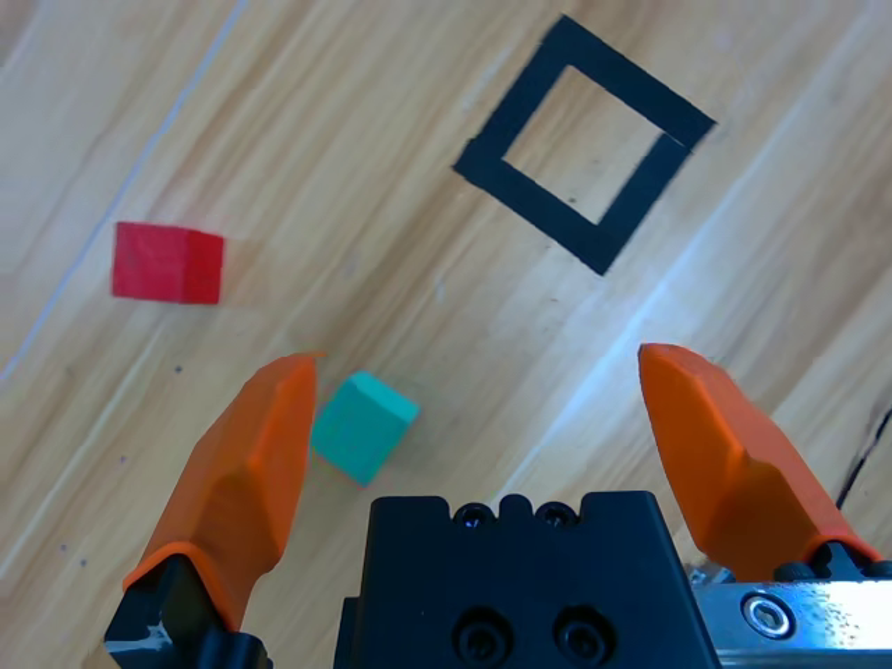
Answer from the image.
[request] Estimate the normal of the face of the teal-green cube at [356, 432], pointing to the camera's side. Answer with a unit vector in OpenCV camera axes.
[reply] [-0.09, 0.04, -1.00]
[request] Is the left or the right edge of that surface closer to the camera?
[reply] The right edge
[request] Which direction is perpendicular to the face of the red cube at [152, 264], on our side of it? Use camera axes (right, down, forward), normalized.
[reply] [-0.11, 0.06, -0.99]
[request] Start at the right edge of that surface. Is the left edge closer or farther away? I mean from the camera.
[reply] Farther away
